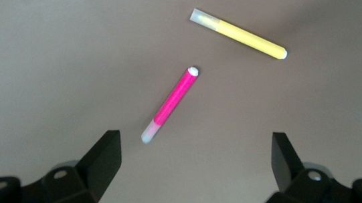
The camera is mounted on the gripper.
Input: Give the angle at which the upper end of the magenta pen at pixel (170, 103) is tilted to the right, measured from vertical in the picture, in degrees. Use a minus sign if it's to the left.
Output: 35
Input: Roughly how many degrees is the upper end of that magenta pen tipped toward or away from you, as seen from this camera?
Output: toward by 31 degrees
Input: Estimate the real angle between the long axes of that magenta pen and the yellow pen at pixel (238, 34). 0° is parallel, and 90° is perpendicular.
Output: 81 degrees
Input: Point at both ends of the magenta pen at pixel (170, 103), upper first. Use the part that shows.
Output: (195, 67) and (143, 142)
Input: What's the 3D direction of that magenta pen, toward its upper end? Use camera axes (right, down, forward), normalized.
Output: [0.51, -0.71, -0.48]
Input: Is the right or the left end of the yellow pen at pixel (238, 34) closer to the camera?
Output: left
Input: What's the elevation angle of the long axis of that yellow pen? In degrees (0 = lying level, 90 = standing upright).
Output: 1 degree
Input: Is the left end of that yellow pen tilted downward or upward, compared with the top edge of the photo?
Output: up
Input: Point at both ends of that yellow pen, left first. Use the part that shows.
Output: (192, 13) and (286, 56)
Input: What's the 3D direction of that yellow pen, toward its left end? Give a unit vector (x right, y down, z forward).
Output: [-0.92, -0.38, -0.09]
